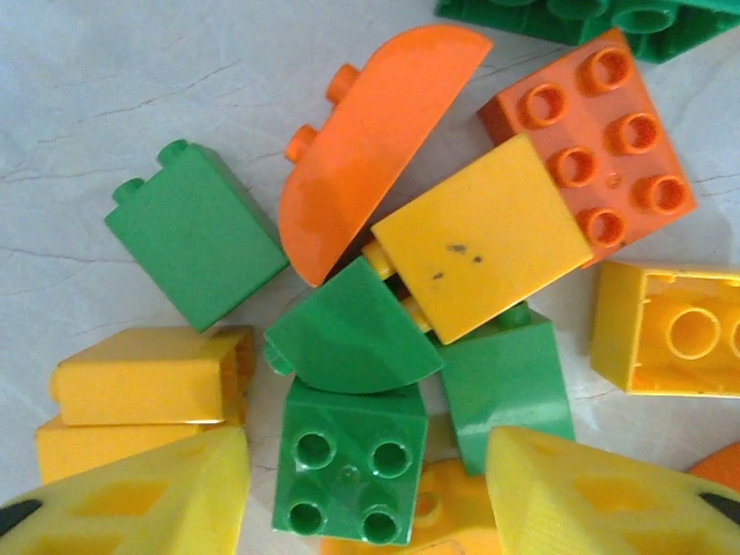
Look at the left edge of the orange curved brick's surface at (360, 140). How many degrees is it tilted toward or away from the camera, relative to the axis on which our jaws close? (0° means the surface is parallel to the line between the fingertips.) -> 0°.
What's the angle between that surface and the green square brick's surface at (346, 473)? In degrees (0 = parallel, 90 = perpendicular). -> 3°.
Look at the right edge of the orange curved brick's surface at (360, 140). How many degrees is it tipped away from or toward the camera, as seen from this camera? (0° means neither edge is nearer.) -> 1° toward.
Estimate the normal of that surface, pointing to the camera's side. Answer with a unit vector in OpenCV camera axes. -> (0.01, 0.15, -0.99)
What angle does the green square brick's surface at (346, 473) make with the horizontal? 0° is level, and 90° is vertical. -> 3°.
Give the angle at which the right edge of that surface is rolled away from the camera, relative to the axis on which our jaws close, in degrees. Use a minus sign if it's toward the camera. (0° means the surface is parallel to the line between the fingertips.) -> -1
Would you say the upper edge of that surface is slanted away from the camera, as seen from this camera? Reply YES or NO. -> NO
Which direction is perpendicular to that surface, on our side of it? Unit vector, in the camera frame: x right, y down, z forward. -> (-0.01, 0.10, -0.99)
